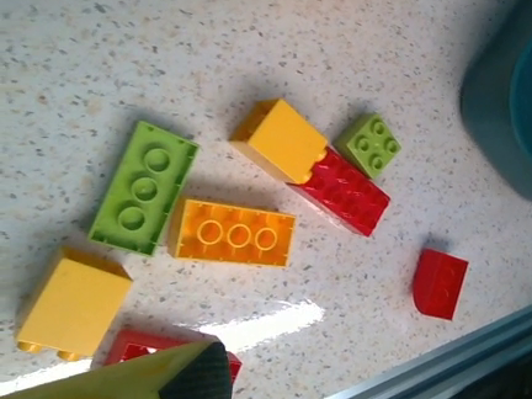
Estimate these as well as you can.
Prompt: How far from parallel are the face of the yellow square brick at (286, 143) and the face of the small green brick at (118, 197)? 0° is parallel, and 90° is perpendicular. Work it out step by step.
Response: Normal (right, down, forward): [0.38, 0.14, -0.92]
Other normal: [0.35, 0.09, -0.93]
Result: 3°

